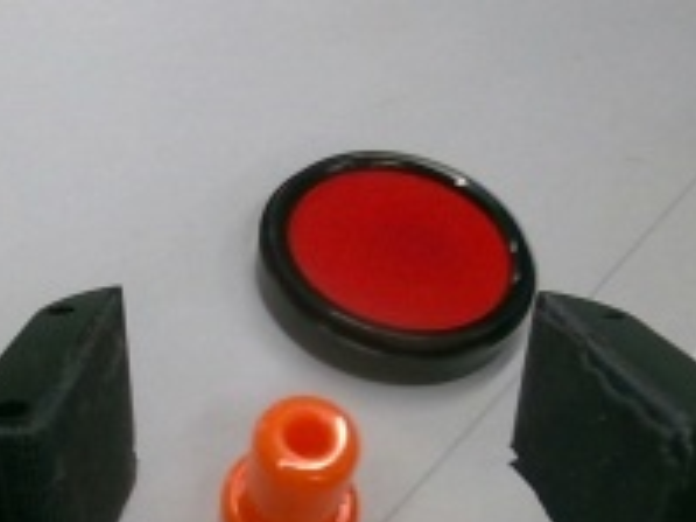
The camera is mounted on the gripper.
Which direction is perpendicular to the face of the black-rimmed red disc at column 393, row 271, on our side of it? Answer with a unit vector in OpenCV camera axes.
[0.19, -0.70, -0.69]
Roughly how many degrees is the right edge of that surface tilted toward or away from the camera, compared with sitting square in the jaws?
Away by 7 degrees
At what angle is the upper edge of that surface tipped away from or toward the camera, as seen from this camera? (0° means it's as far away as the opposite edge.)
Away by 45 degrees
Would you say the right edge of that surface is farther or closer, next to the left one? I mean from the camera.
Farther
